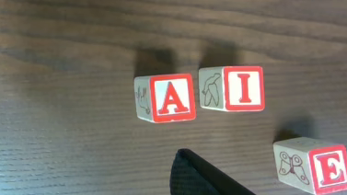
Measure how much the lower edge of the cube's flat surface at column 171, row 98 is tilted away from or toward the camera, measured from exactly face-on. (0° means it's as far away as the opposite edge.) 2 degrees away.
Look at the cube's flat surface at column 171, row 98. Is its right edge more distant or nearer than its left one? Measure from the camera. More distant.
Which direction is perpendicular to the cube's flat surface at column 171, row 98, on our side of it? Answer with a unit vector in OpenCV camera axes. (0.43, 0.03, -0.90)
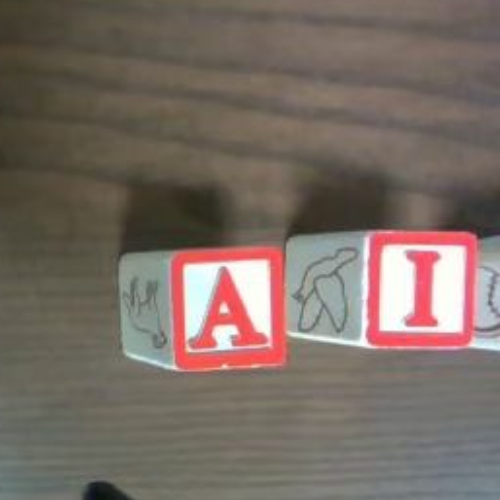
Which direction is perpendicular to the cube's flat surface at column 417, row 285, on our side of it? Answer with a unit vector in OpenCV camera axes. (0.56, -0.03, -0.83)
